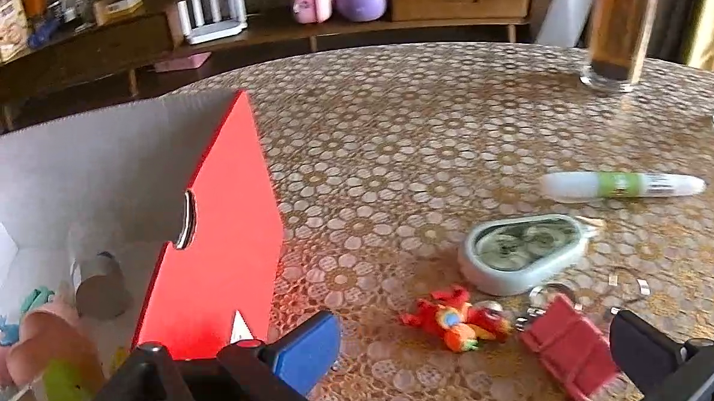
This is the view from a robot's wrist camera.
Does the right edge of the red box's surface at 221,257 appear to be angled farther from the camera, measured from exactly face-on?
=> yes
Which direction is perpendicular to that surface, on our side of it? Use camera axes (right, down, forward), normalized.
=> (0.99, -0.06, -0.11)
